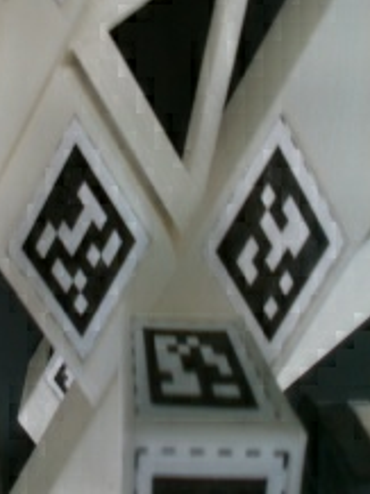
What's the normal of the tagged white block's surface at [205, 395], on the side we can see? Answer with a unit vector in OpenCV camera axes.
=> [0.05, -0.96, -0.26]
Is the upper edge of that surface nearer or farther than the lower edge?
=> Farther.
